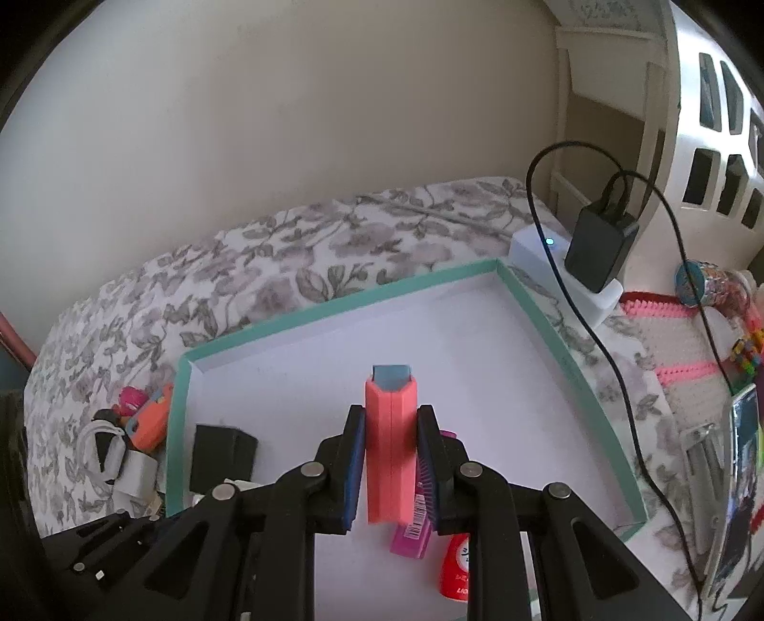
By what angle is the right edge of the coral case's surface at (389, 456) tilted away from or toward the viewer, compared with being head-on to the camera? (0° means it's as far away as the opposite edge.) 3° away from the viewer.
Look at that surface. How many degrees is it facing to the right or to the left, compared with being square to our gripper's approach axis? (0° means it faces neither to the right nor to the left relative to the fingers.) 2° to the right.
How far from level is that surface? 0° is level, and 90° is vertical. 40°.
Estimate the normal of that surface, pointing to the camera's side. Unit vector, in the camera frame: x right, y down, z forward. [0.02, -0.05, -1.00]
